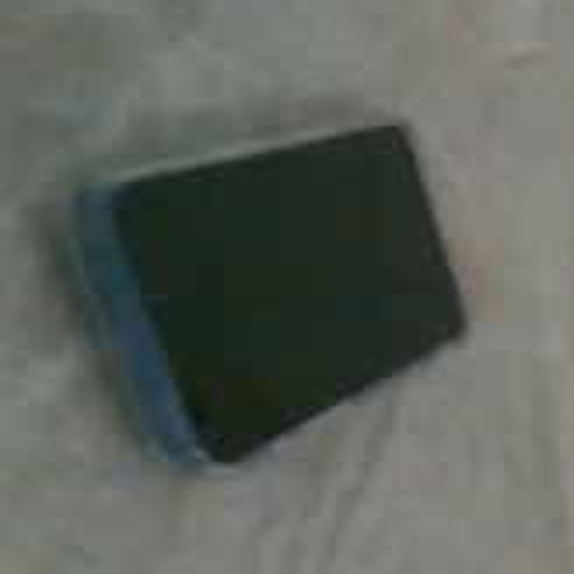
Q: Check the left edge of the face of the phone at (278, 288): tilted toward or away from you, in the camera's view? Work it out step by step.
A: Normal (right, down, forward): [0.83, -0.19, -0.53]
Result: toward me
